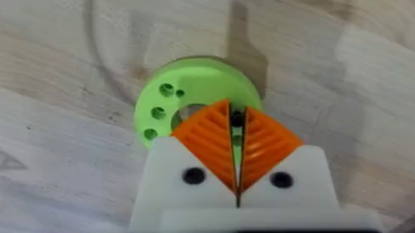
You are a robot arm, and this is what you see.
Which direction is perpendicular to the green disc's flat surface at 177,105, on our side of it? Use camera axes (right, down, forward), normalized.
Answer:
[-0.10, 0.50, -0.86]
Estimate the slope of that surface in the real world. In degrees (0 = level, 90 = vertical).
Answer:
3°
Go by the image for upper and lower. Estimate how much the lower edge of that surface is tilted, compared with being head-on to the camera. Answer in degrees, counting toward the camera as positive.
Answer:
-29
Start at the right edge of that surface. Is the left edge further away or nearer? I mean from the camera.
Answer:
further away
